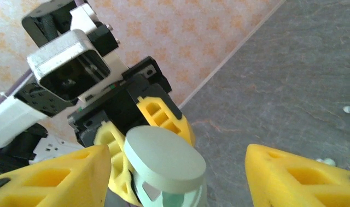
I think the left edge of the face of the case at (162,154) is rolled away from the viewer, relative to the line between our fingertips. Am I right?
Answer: No
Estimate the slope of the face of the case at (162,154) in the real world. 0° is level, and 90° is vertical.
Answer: 59 degrees
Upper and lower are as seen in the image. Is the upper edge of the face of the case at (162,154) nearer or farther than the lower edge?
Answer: Farther
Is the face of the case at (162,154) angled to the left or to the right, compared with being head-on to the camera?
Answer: Right
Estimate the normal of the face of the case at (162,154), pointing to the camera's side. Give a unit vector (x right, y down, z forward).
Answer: x=0.24, y=-0.90, z=-0.36
